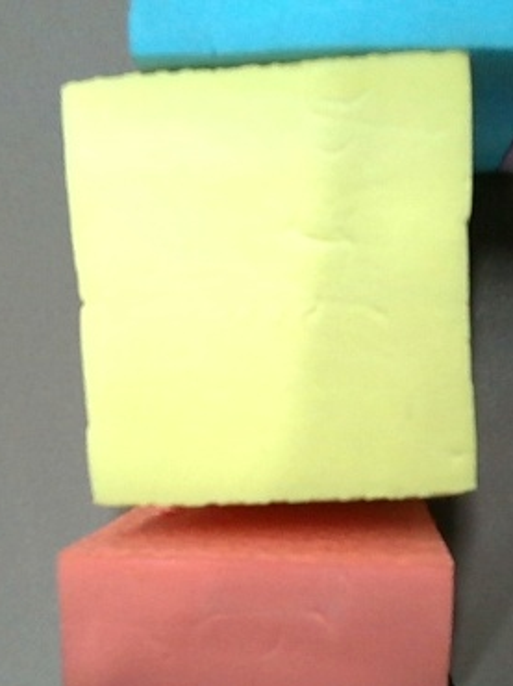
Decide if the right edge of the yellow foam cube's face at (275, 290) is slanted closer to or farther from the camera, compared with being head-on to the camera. closer
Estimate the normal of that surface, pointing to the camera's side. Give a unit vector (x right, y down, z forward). x=-0.17, y=-0.07, z=-0.98
